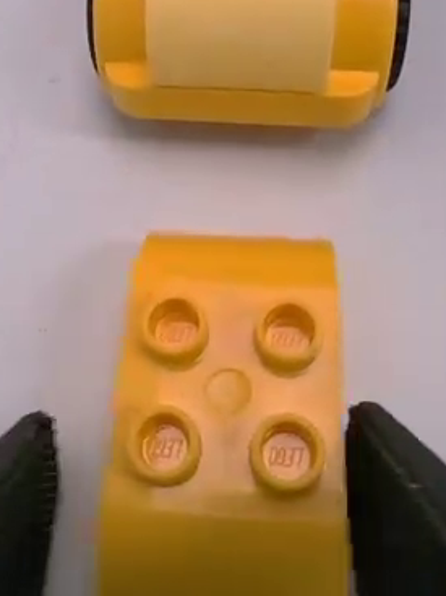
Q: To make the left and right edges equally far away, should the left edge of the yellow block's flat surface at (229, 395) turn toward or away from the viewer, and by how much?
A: turn it toward the viewer by 2 degrees
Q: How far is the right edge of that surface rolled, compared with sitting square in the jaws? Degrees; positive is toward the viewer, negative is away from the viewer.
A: 4
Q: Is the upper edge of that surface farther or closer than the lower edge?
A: farther
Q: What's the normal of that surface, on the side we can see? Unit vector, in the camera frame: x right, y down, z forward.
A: x=-0.04, y=-0.36, z=-0.93
